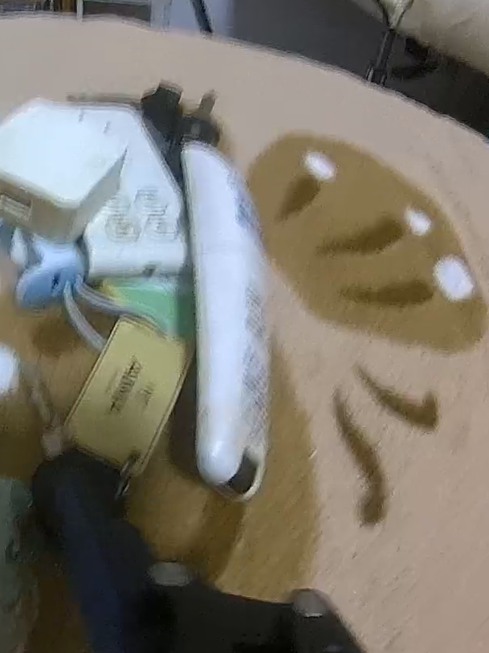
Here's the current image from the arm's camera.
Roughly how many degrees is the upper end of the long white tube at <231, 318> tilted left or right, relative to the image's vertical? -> Left by 3 degrees.
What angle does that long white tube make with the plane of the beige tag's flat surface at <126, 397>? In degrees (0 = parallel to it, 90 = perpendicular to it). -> 1 degree.
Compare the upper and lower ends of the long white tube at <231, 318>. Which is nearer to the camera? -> The lower end.
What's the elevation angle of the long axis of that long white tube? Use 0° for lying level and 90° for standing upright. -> 4 degrees.
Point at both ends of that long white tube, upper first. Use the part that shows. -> <208, 138> and <227, 500>
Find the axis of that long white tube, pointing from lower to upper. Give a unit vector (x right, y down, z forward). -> [-0.05, -0.85, 0.52]
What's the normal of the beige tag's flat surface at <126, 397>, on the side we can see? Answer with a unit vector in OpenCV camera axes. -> [0.35, -0.52, -0.78]
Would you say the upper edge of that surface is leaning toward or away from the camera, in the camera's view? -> Away from the camera.
